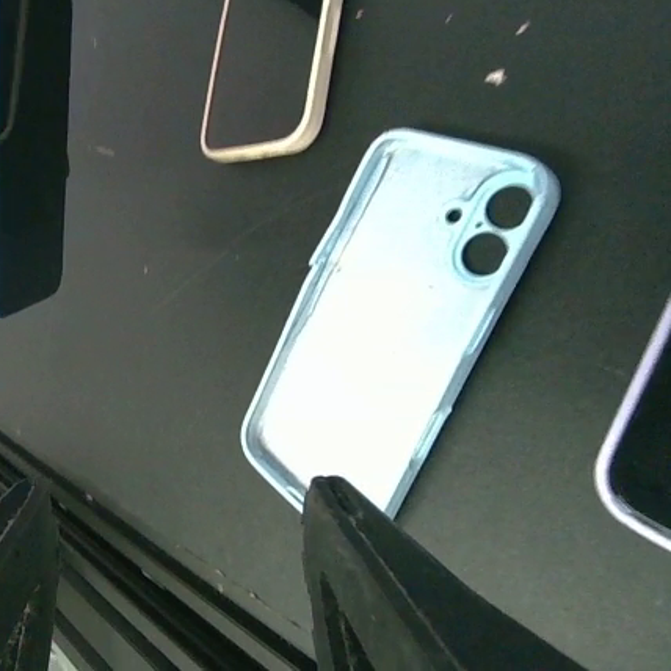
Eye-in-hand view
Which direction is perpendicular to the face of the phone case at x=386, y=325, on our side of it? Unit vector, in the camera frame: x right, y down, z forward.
[-0.59, -0.13, -0.80]
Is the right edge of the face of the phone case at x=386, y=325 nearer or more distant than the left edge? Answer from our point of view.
nearer
